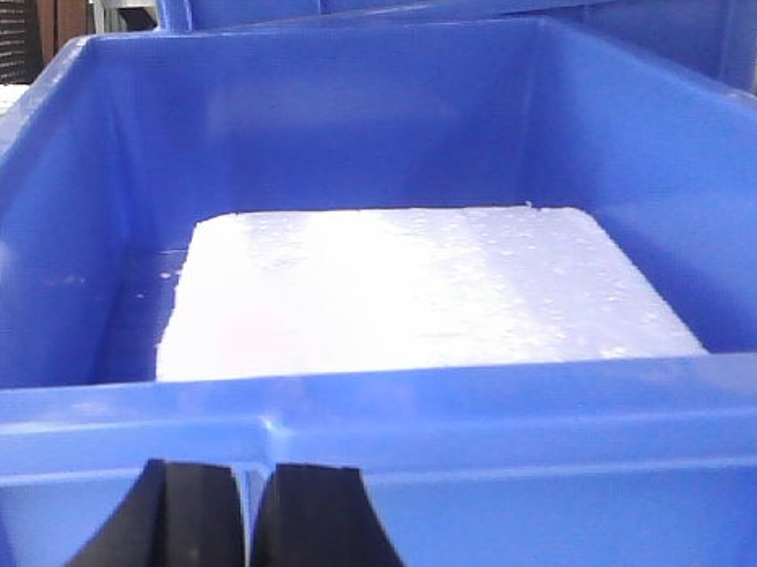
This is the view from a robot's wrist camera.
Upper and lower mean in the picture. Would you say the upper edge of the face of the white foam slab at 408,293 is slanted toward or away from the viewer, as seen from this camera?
Away.
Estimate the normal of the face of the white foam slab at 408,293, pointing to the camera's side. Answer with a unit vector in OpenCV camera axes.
x=0.03, y=-0.91, z=-0.42
